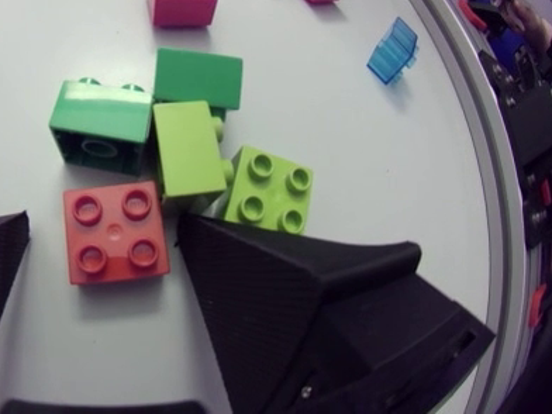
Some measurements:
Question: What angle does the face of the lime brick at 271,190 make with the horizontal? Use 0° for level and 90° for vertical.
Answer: 3°

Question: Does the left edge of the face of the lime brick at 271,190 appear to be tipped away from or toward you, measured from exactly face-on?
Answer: Toward

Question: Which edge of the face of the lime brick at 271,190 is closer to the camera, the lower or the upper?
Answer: Lower

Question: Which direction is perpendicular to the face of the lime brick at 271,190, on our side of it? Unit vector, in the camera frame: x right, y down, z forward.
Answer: (0.41, -0.20, -0.89)

